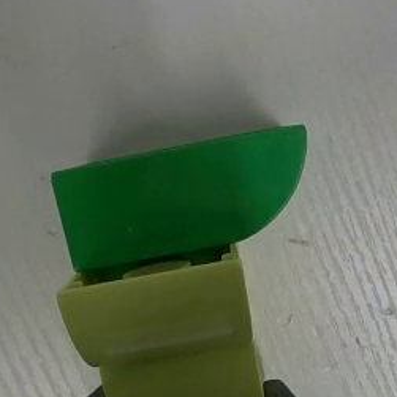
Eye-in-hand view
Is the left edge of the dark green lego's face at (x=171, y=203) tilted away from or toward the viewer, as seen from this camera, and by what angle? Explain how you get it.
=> Normal (right, down, forward): (-0.01, 0.10, -0.99)
Result: Away from the viewer by 3°.
